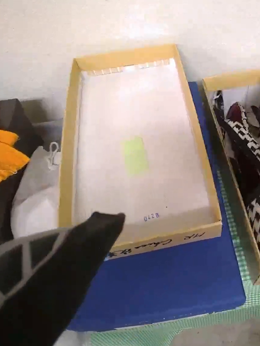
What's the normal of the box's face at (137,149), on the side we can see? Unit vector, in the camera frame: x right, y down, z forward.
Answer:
(-0.25, -0.51, -0.82)
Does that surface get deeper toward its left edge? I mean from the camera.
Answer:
yes
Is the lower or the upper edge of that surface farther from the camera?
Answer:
upper
